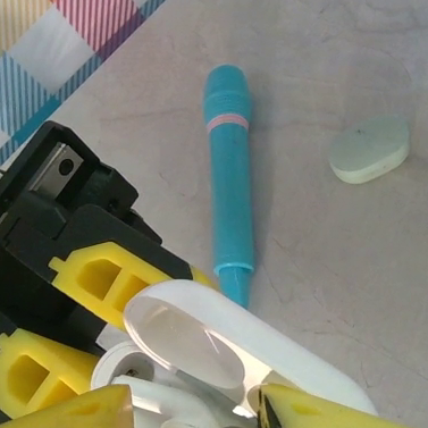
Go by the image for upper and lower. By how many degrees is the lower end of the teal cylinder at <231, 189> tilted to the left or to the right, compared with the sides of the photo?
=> to the right by 2°
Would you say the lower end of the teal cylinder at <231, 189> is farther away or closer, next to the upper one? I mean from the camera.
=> closer
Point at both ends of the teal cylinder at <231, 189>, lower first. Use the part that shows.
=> <234, 307> and <227, 64>
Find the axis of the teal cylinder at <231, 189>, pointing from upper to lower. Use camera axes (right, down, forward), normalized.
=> [0.01, 0.90, -0.44]
